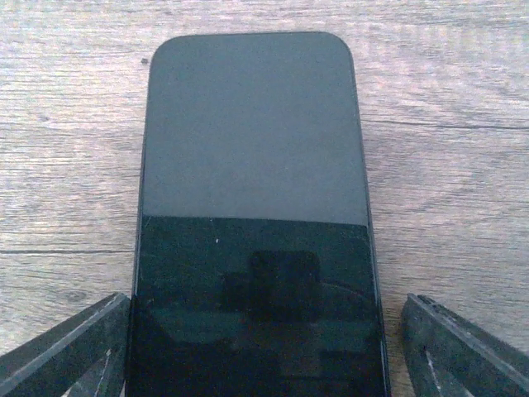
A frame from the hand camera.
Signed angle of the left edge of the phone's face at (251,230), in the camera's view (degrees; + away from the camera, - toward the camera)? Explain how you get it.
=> Normal (right, down, forward): (0.01, -0.24, -0.97)
Result: 2
